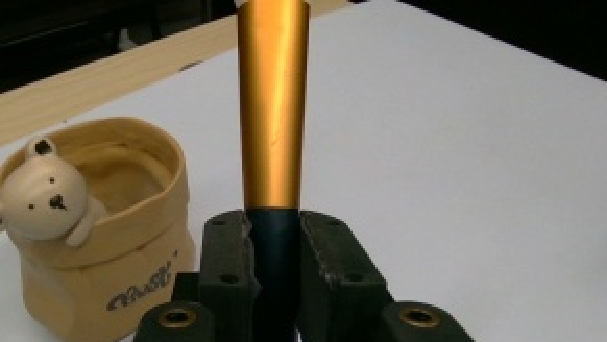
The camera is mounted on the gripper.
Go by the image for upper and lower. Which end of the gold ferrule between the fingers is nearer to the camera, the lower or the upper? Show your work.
Ends: lower <272, 207>; upper <273, 0>
Axis, upper to lower (right, down, forward): (0.00, 1.00, -0.08)
Result: Lower

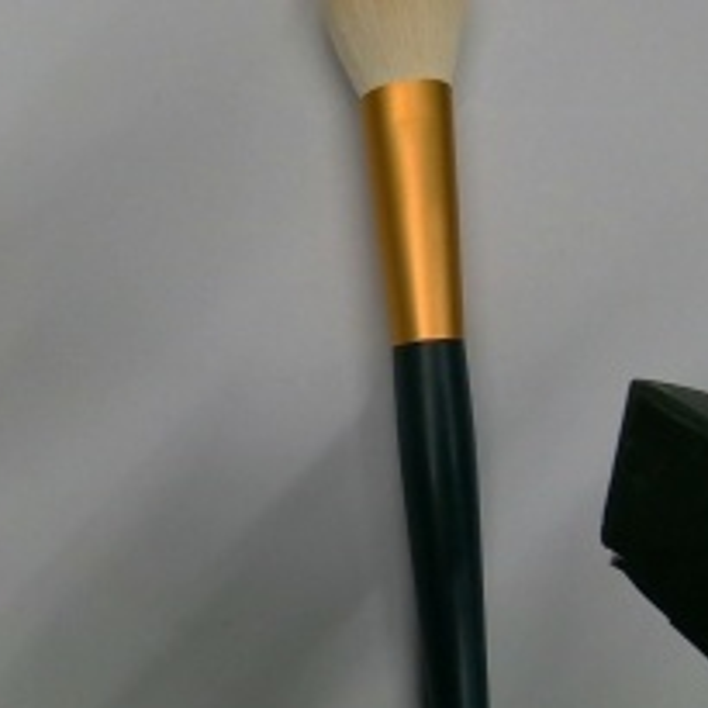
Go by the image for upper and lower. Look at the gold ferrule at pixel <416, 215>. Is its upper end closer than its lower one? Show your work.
Ends: upper <403, 82>; lower <428, 340>
Axis, lower to upper (right, down, forward): (-0.09, -0.99, 0.12)
Result: No

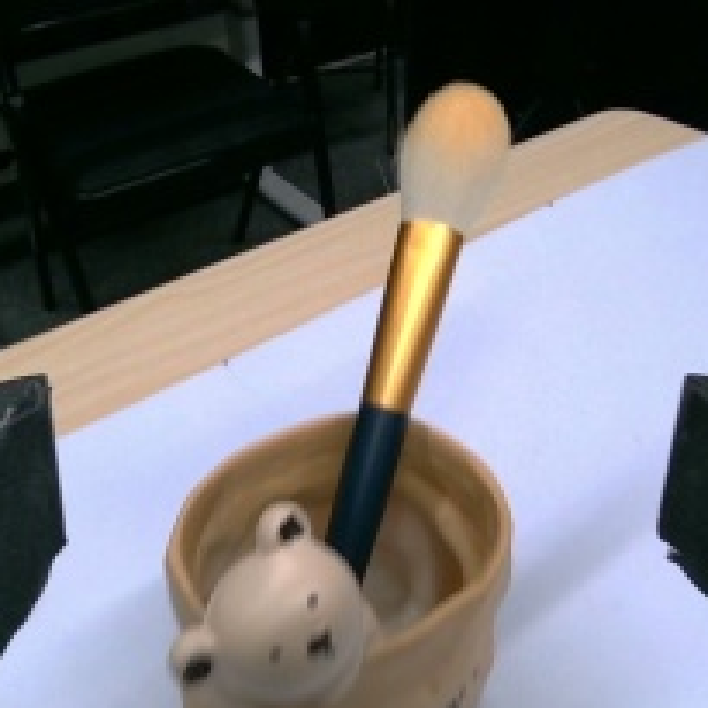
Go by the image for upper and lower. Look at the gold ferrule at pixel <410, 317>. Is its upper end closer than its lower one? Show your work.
Ends: upper <434, 222>; lower <386, 409>
Axis, lower to upper (right, down, forward): (0.24, -0.97, 0.09)
Result: No

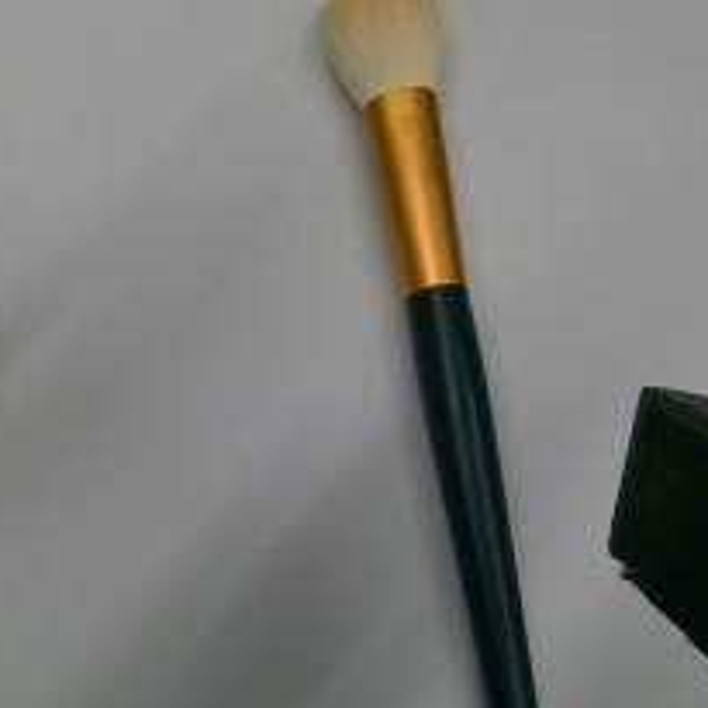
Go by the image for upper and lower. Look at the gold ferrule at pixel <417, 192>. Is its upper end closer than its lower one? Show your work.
Ends: upper <397, 91>; lower <436, 288>
Axis, lower to upper (right, down, forward): (-0.16, -0.95, 0.29)
Result: No

